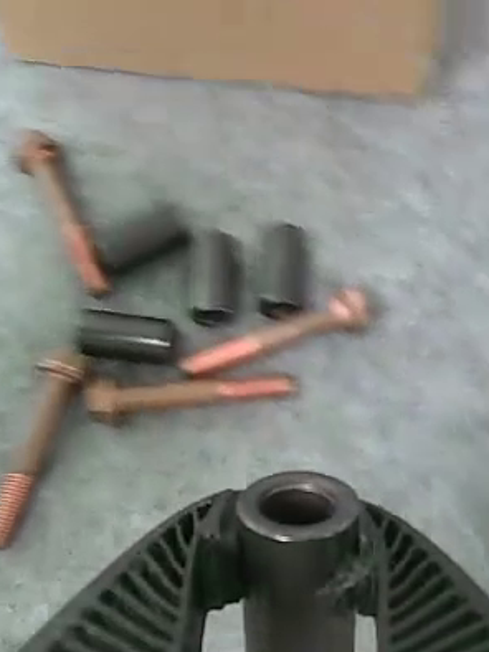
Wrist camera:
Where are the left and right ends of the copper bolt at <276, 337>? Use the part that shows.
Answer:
<182, 372> and <369, 303>
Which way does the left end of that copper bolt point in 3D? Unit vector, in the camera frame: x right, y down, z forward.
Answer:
(-0.94, 0.35, 0.03)
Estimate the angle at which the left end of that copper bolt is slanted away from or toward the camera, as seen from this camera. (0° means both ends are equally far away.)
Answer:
0 degrees
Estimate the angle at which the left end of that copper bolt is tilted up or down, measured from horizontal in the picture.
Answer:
Down by 20 degrees
